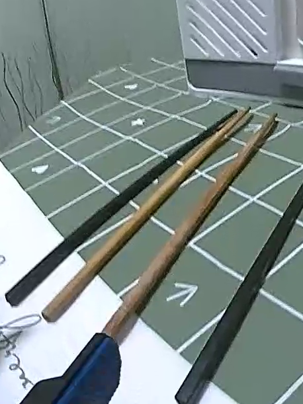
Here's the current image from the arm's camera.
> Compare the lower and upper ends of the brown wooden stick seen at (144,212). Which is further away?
upper
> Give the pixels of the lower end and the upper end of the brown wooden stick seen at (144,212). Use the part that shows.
(46,321) and (249,109)
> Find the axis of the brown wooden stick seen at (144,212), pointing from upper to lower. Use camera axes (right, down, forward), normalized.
[-0.57, 0.58, -0.58]
